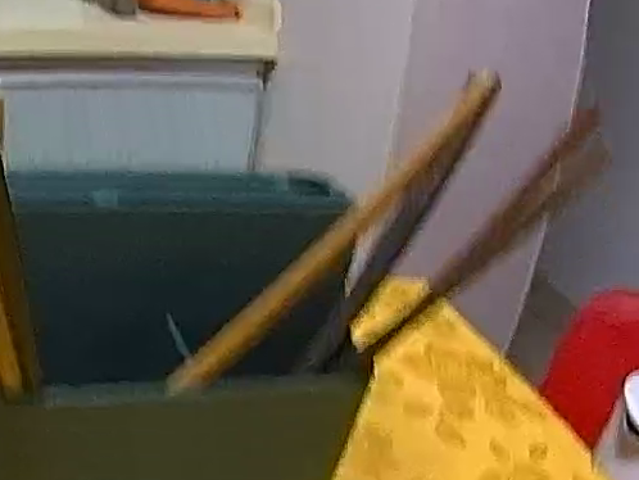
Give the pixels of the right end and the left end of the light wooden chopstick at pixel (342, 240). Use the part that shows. (498, 77) and (172, 394)
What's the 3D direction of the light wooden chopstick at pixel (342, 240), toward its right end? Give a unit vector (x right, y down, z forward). x=0.74, y=-0.67, z=-0.09
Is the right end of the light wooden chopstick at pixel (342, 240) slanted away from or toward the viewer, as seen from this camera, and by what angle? toward by 4 deg
